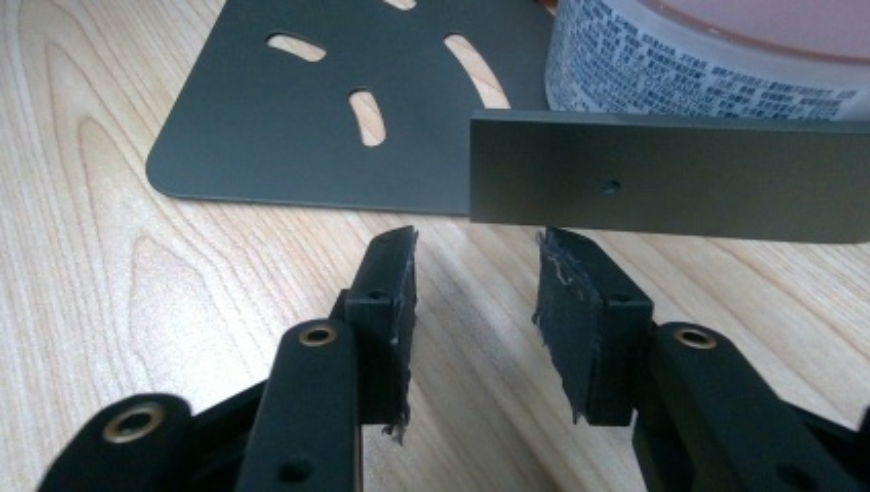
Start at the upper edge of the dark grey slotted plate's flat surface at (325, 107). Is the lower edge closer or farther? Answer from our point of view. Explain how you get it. Normal (right, down, forward): [-0.06, -0.45, -0.89]
Result: closer
